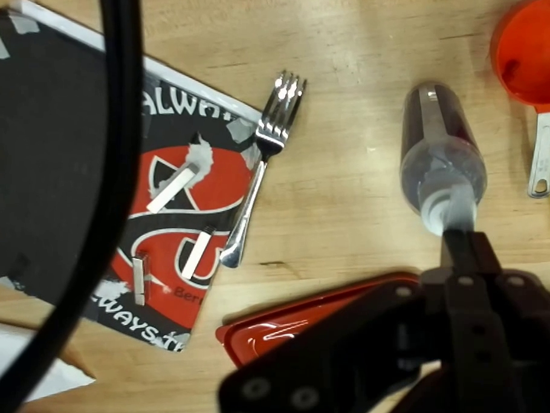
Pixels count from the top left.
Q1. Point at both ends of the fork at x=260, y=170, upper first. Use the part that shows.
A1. x=292, y=73 and x=228, y=267

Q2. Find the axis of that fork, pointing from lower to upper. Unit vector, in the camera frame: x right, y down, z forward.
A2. [0.29, -0.79, -0.54]

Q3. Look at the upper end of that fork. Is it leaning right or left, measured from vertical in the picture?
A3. right

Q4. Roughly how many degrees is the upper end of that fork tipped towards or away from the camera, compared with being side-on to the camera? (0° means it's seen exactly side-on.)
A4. towards by 31 deg

